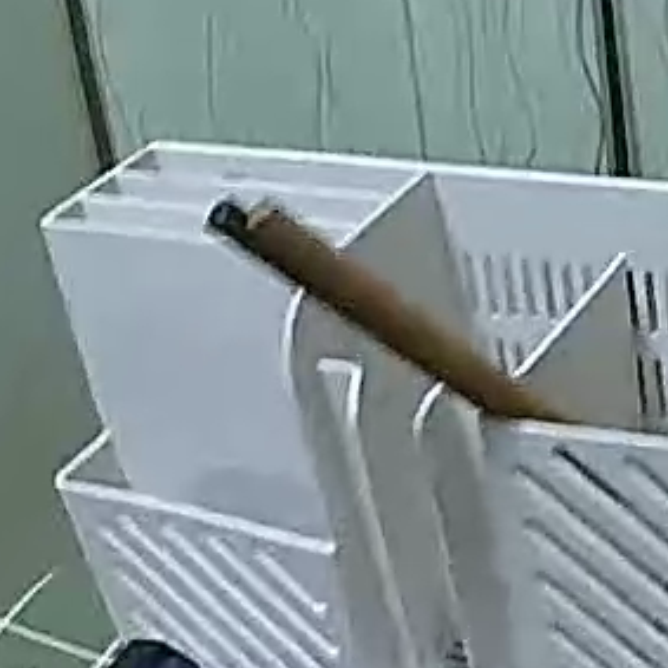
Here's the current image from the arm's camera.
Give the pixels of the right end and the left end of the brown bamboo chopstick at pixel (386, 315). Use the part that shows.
(555, 430) and (221, 197)
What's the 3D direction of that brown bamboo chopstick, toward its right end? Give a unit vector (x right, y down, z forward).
x=0.75, y=0.49, z=0.45
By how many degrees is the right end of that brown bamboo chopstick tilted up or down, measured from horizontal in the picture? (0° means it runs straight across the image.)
down by 35 degrees
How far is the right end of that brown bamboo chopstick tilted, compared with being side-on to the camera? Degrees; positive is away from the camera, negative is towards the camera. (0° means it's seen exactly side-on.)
29
